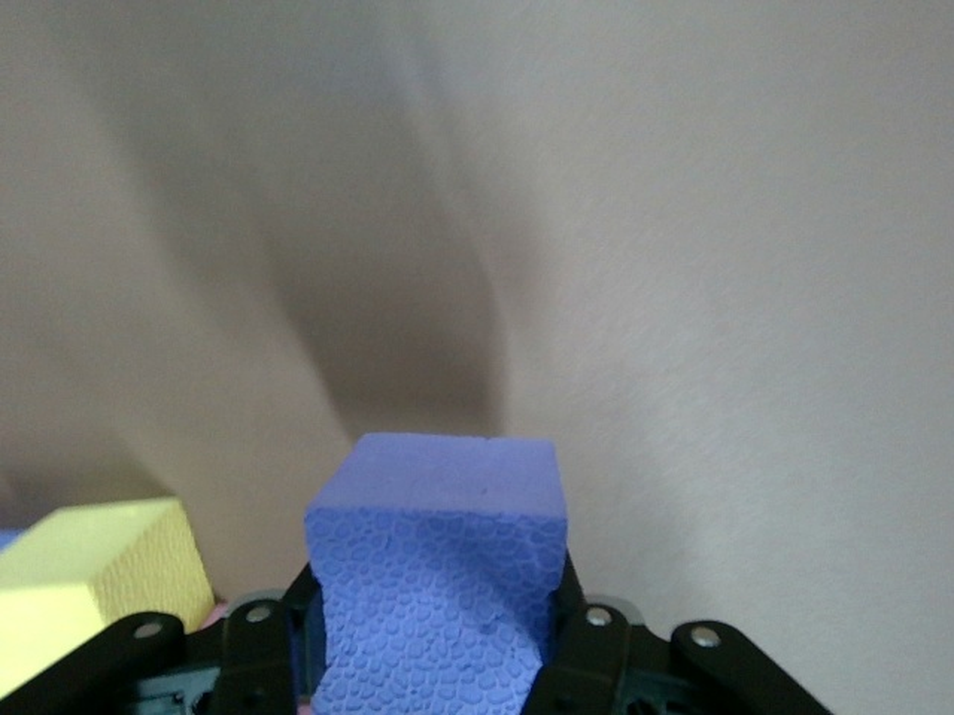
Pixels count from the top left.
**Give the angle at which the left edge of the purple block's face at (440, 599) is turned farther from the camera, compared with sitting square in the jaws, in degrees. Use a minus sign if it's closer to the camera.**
1

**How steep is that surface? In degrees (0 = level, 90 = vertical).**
8 degrees

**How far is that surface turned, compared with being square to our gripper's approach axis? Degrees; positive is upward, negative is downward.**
-6

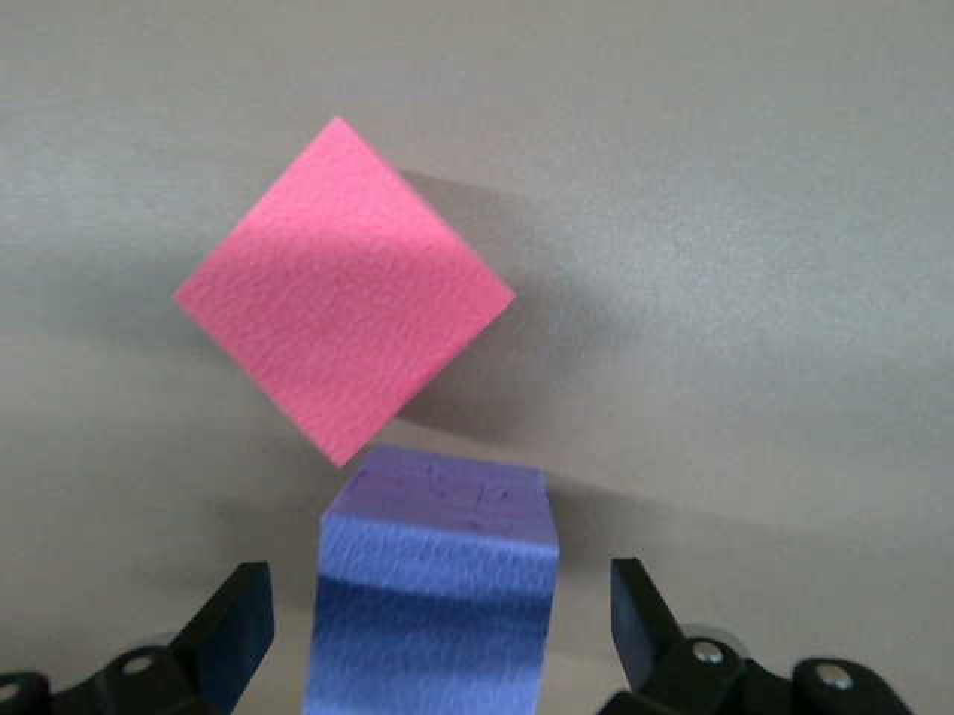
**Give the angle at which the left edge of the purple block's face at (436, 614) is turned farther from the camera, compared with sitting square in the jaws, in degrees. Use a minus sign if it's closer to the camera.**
3

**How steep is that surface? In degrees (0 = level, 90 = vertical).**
2 degrees

